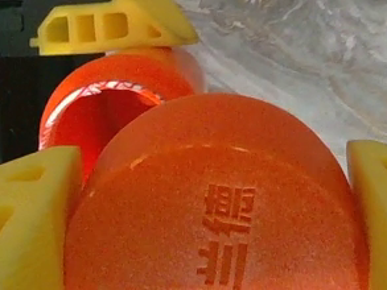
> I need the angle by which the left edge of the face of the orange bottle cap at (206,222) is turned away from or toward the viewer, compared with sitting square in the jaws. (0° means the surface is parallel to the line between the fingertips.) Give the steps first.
Normal (right, down, forward): x=-0.08, y=0.45, z=-0.89
Line between the fingertips: x=1.00, y=-0.01, z=-0.03
Result: away from the viewer by 3 deg
